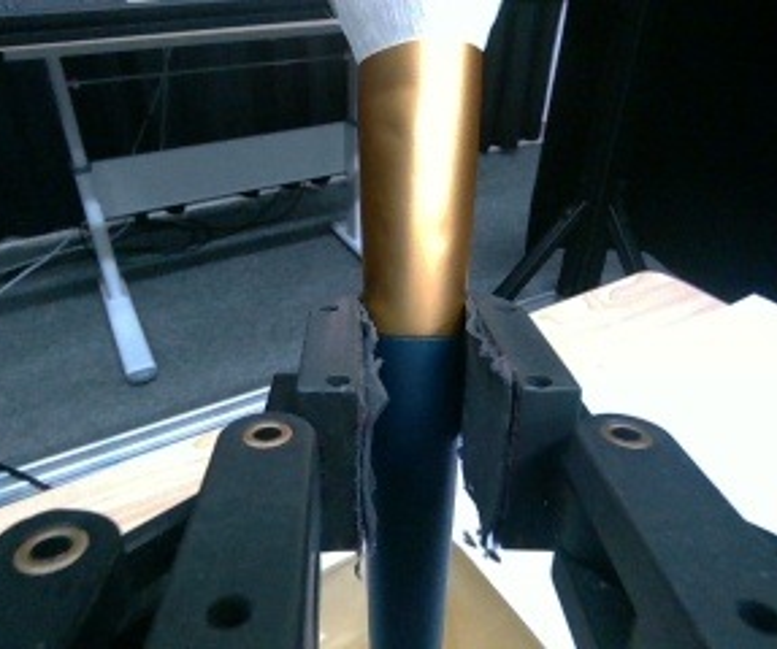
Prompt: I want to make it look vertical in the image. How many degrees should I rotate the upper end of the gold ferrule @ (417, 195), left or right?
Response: Turn it left by 1 degree

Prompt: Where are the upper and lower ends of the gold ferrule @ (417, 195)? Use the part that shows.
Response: (418, 41) and (416, 334)

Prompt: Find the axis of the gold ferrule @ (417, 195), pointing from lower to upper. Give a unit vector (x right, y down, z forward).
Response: (0.00, -0.97, -0.26)

